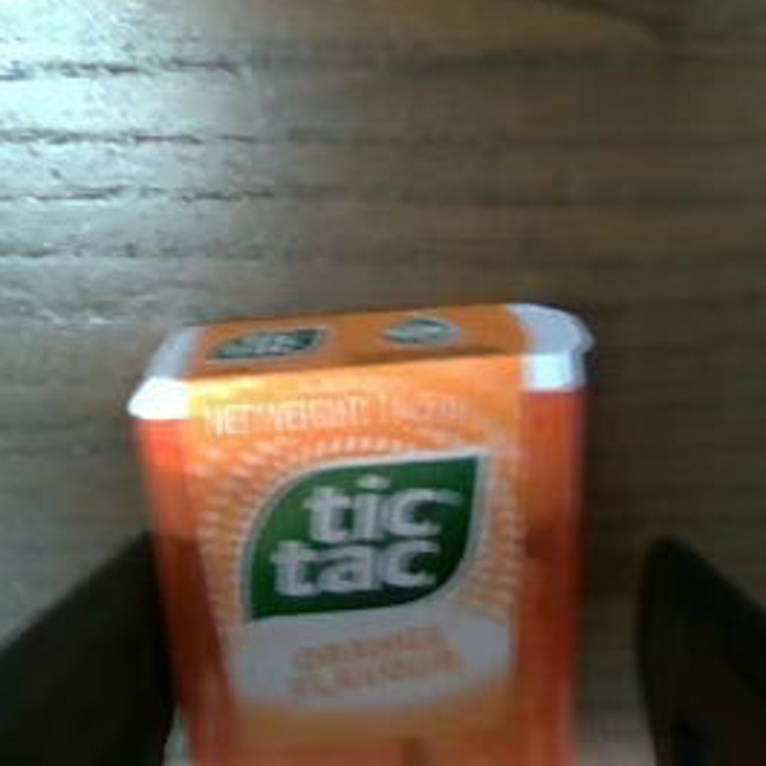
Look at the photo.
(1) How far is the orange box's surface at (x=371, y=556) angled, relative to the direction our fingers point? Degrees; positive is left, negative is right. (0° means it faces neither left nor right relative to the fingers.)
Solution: -9
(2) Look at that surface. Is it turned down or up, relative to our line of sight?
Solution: Down
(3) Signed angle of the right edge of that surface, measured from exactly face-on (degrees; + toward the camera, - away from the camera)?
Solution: -4
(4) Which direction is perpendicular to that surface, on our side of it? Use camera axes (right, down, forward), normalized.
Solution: x=0.08, y=0.33, z=-0.94
